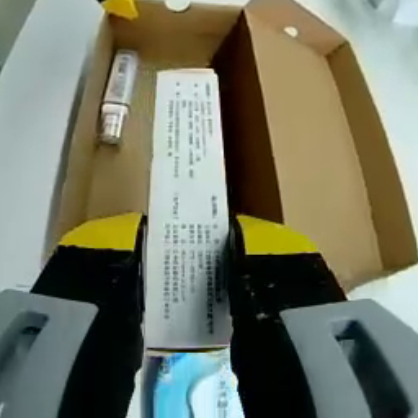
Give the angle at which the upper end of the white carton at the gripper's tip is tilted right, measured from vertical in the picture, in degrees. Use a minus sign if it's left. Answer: 1
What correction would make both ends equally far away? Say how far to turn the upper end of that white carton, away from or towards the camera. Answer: turn it towards the camera by 25°
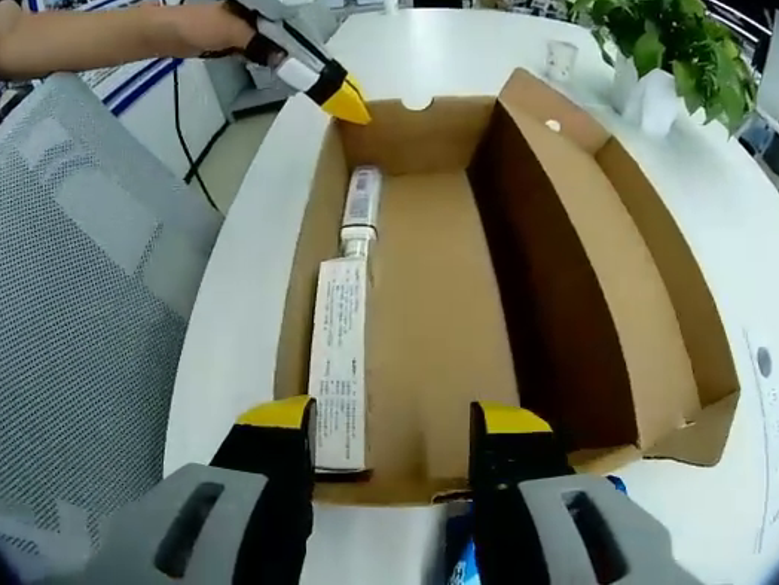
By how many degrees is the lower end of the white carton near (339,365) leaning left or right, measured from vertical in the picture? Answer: 0°
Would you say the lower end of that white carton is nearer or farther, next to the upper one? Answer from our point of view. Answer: nearer
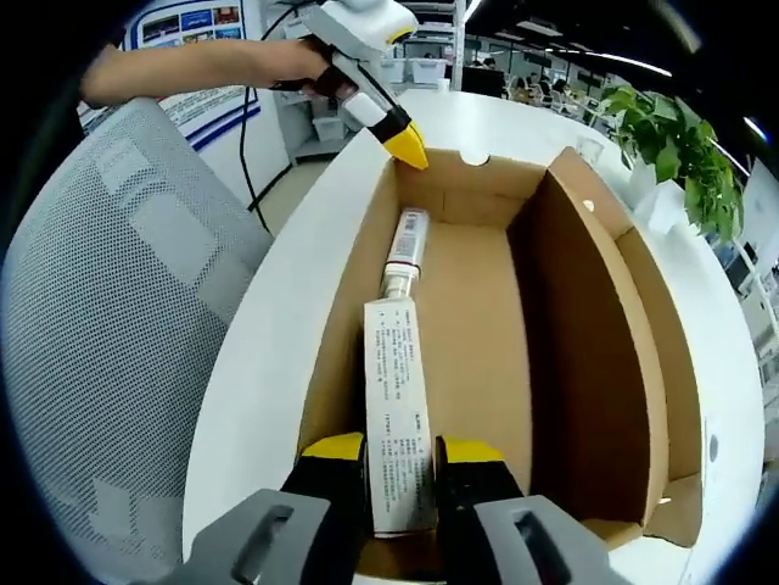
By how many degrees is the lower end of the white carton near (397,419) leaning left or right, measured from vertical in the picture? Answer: right by 4°
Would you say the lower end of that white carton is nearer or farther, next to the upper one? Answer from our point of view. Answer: nearer
